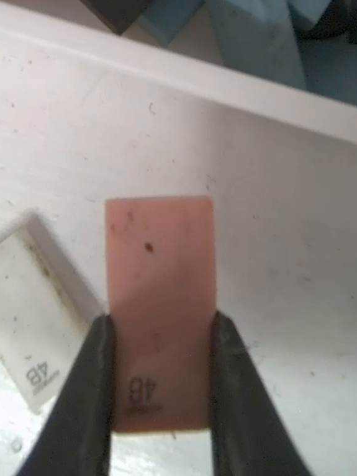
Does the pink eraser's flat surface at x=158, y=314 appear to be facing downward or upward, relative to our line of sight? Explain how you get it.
Normal (right, down, forward): x=0.06, y=0.10, z=-0.99
Result: down

